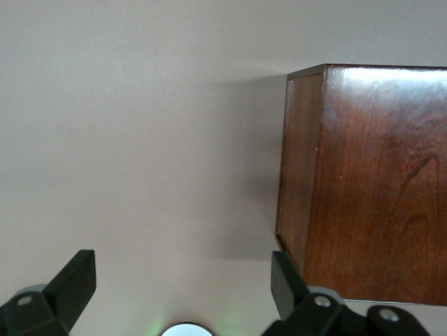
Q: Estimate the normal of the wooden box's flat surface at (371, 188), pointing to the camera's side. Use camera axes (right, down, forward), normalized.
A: (0.01, 0.23, -0.97)
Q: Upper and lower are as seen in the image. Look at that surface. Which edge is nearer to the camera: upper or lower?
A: Upper
